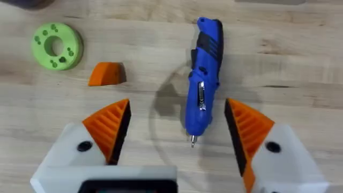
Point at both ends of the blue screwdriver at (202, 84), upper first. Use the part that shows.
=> (213, 18) and (192, 147)
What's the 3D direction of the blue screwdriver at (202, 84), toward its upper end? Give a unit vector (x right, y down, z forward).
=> [0.15, -0.99, -0.05]
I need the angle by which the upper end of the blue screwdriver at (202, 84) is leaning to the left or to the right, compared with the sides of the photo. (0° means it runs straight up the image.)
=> 9° right
